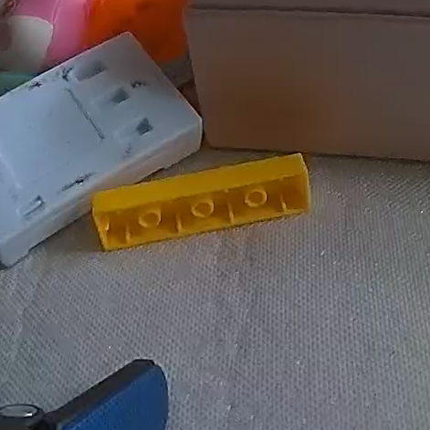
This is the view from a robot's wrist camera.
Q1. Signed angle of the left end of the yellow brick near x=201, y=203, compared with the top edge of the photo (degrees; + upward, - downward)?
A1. -13

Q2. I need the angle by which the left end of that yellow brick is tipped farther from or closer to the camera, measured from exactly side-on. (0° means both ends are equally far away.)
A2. 5 deg farther

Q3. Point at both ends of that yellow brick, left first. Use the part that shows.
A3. x=93, y=228 and x=310, y=178

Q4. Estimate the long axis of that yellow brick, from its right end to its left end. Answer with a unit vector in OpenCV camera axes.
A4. (-0.97, 0.22, 0.06)

